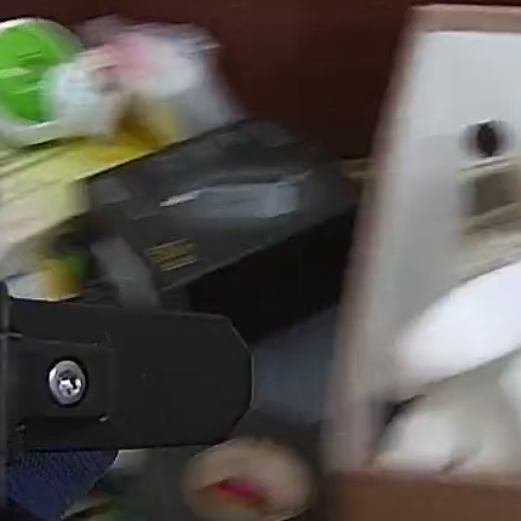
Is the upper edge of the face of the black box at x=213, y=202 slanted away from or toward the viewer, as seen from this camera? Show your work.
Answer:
Normal (right, down, forward): (-0.13, -0.80, -0.58)
Result: away from the viewer
